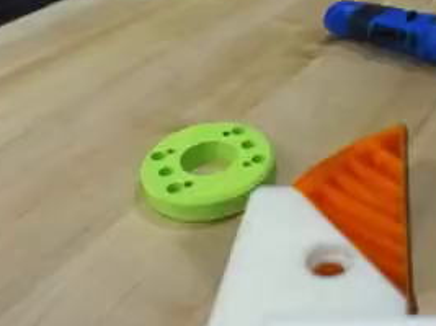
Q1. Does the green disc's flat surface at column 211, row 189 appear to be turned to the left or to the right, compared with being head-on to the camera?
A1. left

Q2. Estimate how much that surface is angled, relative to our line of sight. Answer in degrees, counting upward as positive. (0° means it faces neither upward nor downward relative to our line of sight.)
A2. 48

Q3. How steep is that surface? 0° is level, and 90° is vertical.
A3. 1°

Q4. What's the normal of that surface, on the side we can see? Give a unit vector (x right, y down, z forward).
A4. (-0.15, -0.76, -0.63)

